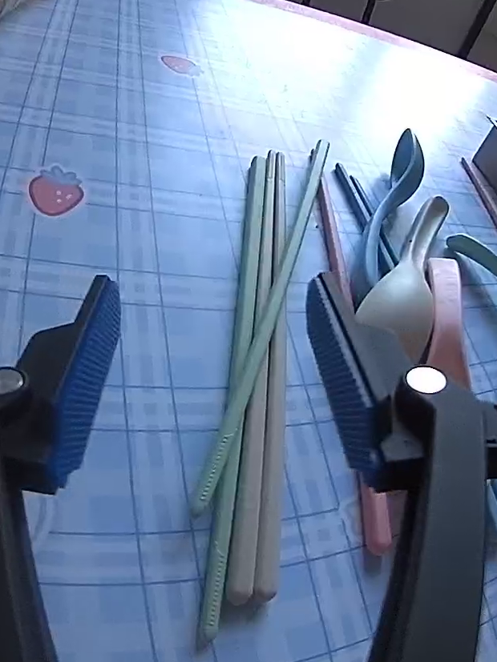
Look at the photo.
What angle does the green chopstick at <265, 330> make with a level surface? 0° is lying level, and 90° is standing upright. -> 1°
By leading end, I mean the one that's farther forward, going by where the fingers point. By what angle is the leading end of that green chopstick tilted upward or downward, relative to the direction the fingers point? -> Up by 17°
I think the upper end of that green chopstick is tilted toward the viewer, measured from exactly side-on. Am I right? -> No
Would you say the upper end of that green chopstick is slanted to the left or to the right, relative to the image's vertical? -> Right
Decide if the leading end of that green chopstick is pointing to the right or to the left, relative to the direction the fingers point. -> Right
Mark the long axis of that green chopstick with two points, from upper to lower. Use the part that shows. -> <325, 141> and <194, 514>
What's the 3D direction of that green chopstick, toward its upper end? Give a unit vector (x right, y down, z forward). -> (0.27, -0.74, 0.61)
